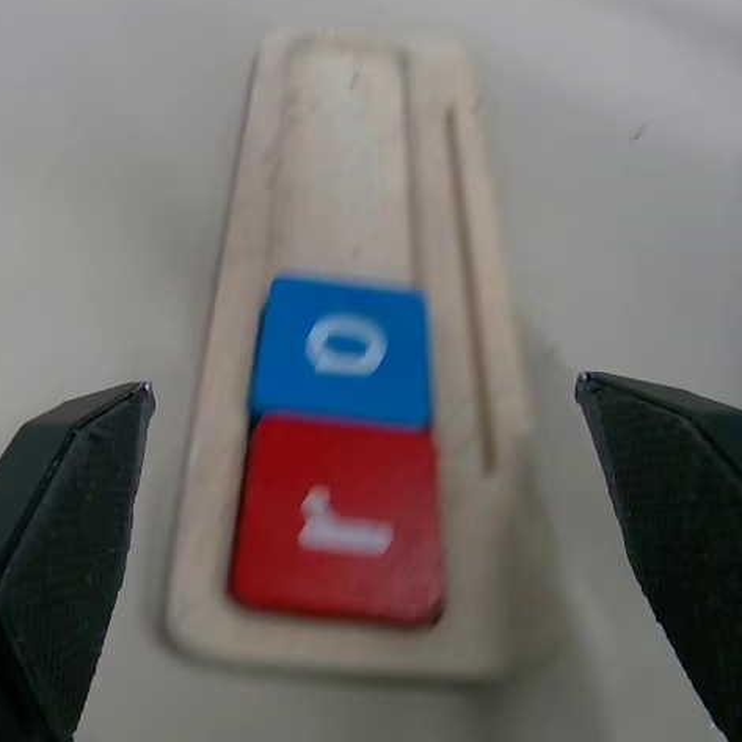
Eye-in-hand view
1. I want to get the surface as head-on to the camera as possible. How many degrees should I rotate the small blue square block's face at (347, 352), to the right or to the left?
turn it 9 deg left
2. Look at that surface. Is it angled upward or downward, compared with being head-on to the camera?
up
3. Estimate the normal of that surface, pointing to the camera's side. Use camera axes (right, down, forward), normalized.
[0.16, -0.52, -0.84]
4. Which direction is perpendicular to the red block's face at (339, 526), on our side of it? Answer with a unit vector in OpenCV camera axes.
[0.19, -0.50, -0.84]
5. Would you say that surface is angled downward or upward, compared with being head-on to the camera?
up
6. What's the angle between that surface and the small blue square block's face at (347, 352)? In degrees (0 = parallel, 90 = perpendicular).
2 deg
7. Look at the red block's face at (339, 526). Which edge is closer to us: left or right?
left
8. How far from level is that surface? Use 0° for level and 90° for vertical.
2 deg
